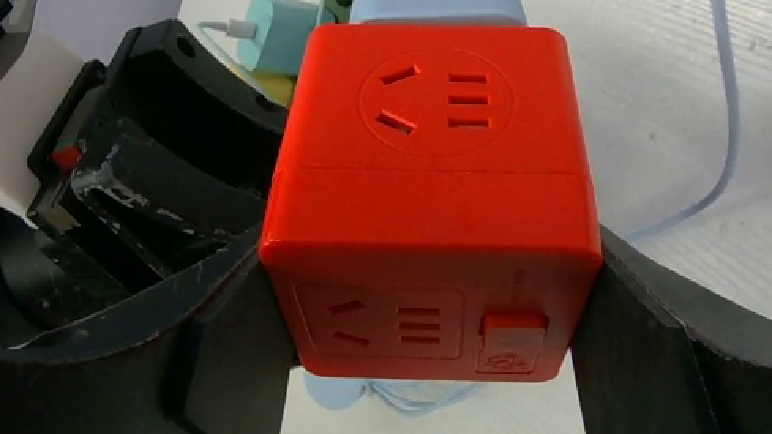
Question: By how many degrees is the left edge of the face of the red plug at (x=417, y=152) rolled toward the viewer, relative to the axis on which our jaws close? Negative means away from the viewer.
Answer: -1

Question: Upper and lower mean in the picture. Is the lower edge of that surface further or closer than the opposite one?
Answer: closer

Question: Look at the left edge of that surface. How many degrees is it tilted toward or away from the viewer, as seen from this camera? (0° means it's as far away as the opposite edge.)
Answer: away by 3°

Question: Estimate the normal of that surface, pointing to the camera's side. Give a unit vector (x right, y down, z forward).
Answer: (-0.09, -0.51, -0.85)

